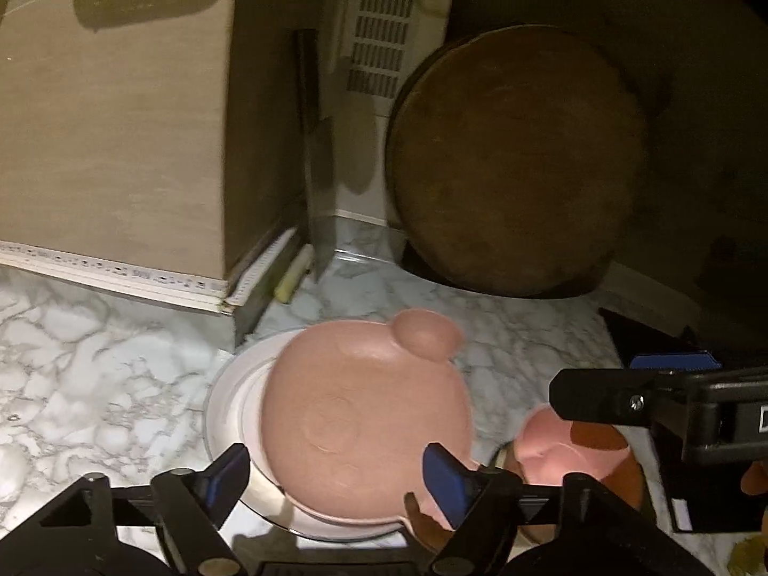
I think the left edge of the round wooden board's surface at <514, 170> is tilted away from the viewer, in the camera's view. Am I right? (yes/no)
No
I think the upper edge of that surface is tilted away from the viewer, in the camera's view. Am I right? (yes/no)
No
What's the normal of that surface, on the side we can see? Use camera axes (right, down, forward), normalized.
x=0.12, y=0.60, z=-0.79
